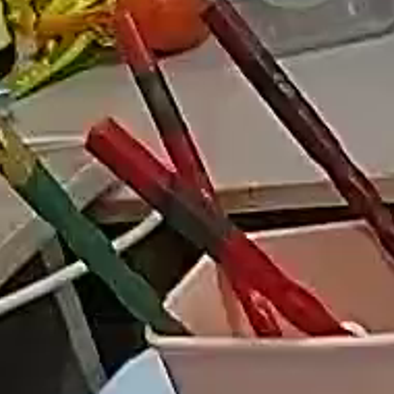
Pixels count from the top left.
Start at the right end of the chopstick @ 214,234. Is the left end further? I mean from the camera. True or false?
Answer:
false
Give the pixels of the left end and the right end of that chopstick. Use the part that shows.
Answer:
91,128 and 339,339
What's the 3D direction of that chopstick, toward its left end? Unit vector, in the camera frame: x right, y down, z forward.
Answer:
(-0.72, -0.62, -0.31)
